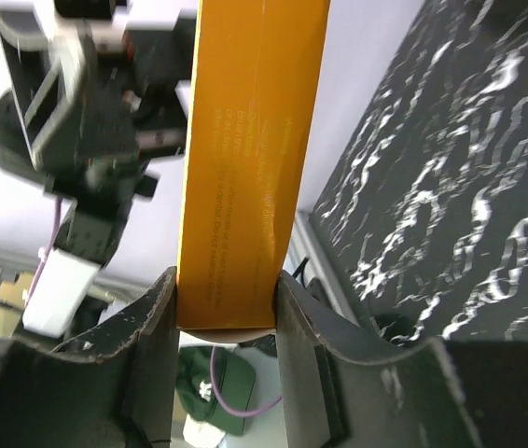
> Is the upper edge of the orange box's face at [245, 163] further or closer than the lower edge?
Closer
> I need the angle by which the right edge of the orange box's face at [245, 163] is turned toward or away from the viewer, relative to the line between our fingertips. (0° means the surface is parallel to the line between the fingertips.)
Away from the viewer by 7°
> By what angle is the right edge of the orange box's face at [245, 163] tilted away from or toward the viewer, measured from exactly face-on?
Away from the viewer by 8°
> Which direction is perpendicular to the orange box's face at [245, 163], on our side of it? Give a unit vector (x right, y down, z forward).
[0.19, 0.31, -0.93]
